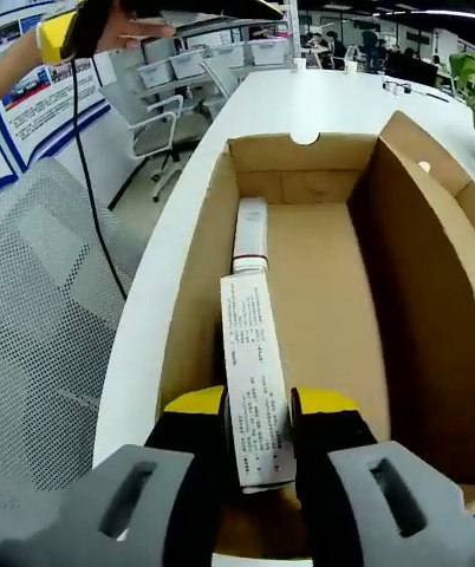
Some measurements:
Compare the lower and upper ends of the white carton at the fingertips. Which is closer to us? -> the lower end
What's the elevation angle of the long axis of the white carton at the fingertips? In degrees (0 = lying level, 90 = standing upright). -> 5 degrees
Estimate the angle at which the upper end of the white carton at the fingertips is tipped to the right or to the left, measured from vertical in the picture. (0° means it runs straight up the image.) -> to the left by 6 degrees
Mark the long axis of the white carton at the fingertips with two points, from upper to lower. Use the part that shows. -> x=245, y=272 and x=267, y=490
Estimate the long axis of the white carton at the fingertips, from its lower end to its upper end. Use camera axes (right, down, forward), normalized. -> [-0.04, -0.77, 0.64]
